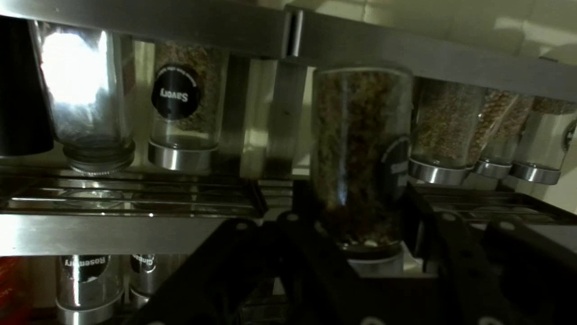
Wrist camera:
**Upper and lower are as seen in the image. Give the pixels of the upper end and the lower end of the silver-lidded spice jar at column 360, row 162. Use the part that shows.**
column 363, row 63 and column 357, row 260

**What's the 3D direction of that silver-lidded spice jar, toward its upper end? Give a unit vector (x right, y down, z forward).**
x=0.01, y=-0.99, z=-0.11

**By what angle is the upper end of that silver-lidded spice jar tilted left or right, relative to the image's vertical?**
2° right

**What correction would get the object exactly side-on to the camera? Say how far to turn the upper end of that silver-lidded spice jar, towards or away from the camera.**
Turn it 7° away from the camera

